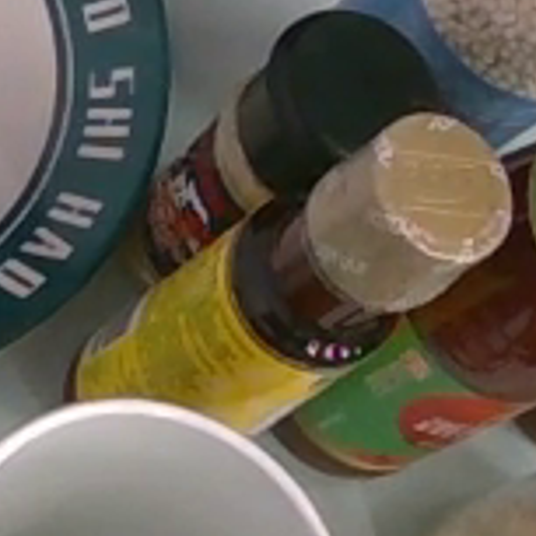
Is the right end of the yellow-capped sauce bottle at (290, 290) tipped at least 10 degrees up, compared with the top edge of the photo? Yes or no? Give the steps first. Ends: right (505, 170); left (75, 409)
Result: yes
